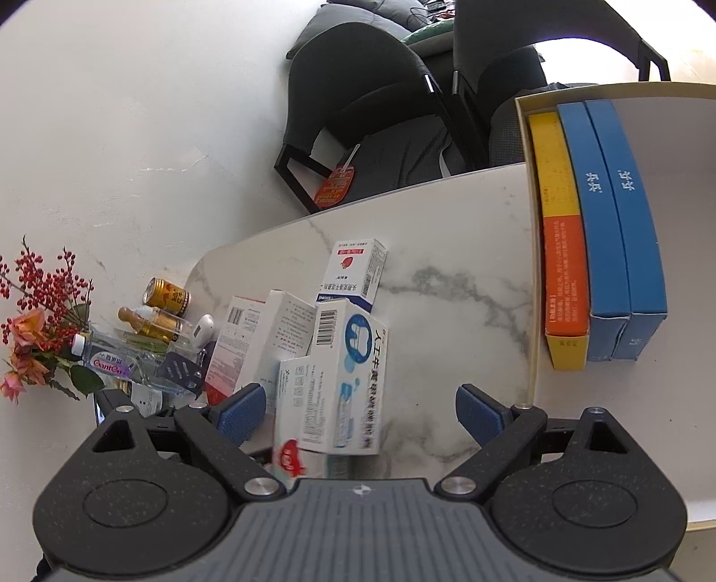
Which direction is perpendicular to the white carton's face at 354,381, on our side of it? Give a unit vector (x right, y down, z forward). (0.81, -0.09, -0.58)
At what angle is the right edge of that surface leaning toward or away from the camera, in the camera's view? 54 degrees away from the camera
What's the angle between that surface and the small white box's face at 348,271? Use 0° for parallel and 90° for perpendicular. 90 degrees
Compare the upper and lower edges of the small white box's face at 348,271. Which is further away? the upper edge
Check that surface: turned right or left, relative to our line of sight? left
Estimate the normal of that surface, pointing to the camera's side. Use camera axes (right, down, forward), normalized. (-0.56, -0.39, -0.73)
